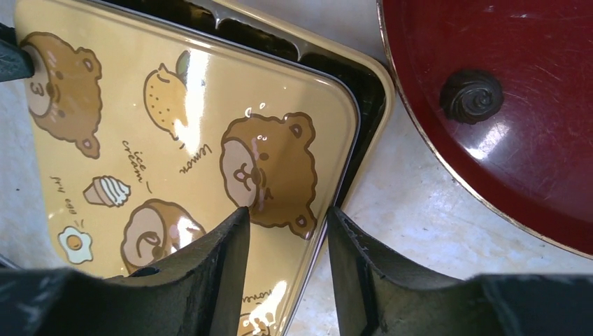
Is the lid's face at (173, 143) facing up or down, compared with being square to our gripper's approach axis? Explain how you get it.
Normal (right, down, forward): (-0.26, 0.34, -0.91)
Fingers: (0.00, -0.76, 0.65)
Result: Up.
